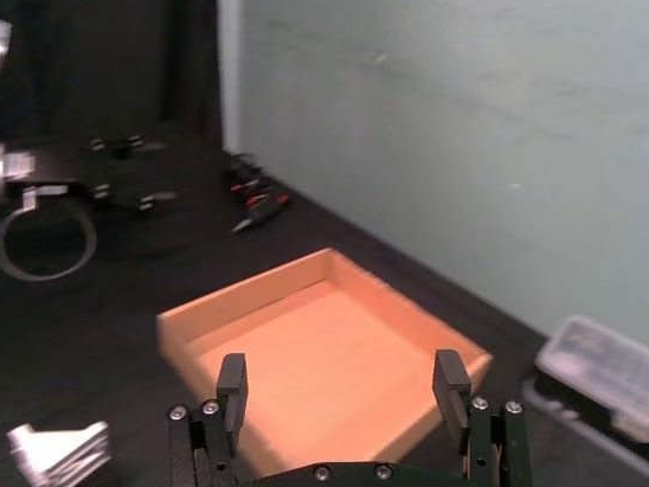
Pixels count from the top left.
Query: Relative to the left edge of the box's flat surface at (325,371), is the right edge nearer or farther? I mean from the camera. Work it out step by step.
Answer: Normal (right, down, forward): [0.14, -0.84, -0.52]
Result: farther
